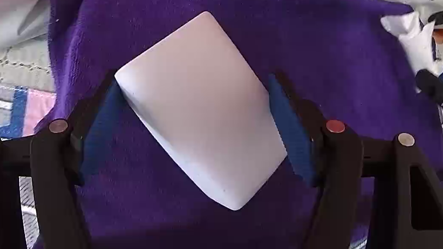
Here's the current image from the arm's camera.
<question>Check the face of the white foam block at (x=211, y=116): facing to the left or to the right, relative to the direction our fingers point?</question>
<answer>Right.</answer>
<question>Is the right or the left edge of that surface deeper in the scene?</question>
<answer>Right.</answer>
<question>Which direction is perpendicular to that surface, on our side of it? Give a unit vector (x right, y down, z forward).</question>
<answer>[0.26, 0.11, -0.96]</answer>
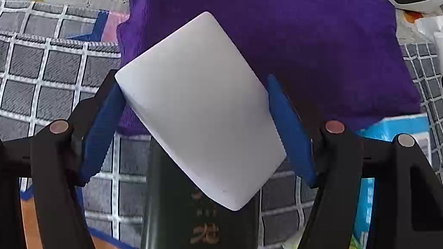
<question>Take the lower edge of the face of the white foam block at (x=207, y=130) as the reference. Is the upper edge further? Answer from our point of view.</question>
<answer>No.</answer>
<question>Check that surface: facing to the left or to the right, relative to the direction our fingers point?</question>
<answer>Right.</answer>
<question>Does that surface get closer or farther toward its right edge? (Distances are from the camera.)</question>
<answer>Farther.</answer>
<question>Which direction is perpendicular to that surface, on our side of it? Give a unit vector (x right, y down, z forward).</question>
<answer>[0.30, 0.20, -0.93]</answer>
